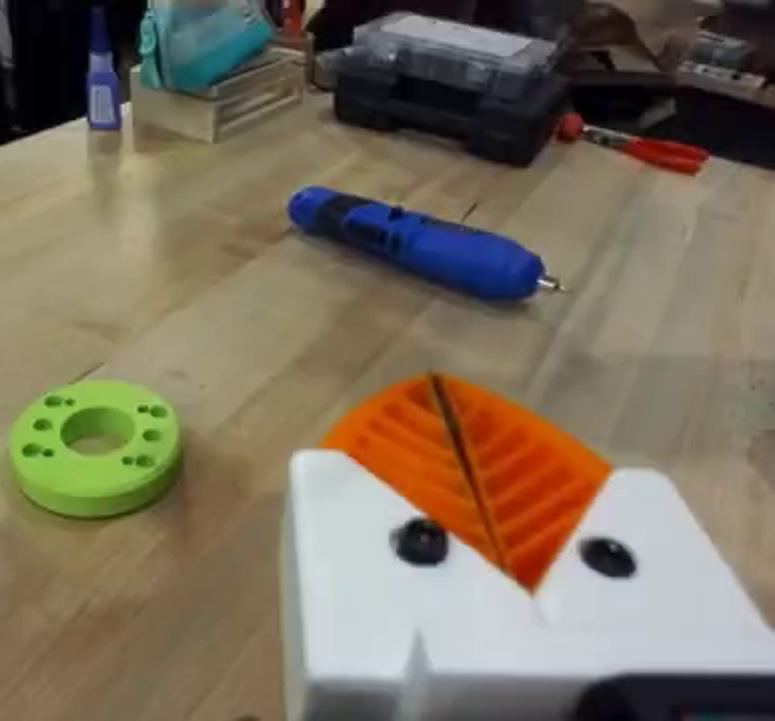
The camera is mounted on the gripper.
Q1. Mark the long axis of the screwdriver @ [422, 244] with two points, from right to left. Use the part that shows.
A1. [564, 292] and [289, 200]

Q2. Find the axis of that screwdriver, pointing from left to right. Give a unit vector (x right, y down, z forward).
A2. x=0.88, y=0.38, z=-0.29

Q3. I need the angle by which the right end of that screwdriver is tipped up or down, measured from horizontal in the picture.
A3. 18 degrees down

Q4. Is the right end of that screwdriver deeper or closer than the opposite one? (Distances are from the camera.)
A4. closer

